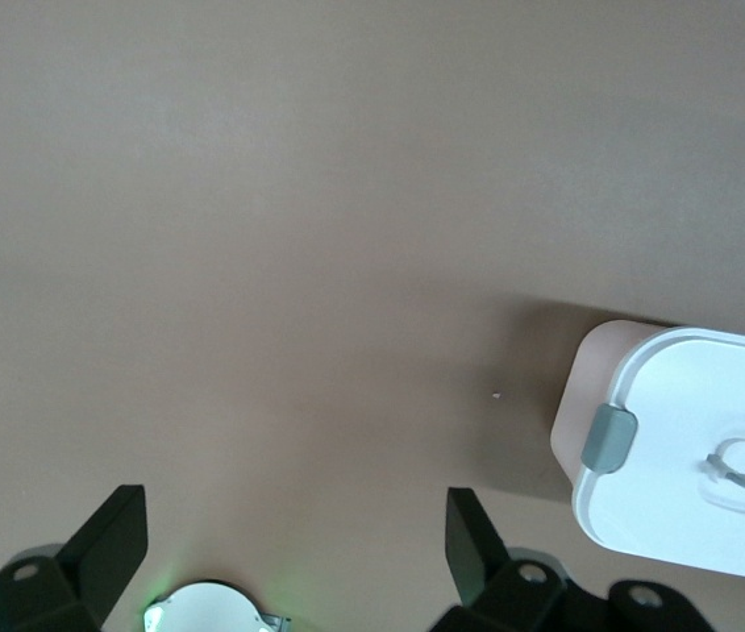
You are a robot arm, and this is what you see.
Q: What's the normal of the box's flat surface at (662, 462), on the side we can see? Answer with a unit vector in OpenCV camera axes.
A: (0.08, 0.24, -0.97)
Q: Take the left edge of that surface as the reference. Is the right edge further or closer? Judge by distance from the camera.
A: further
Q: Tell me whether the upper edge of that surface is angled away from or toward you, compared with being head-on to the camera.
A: toward me
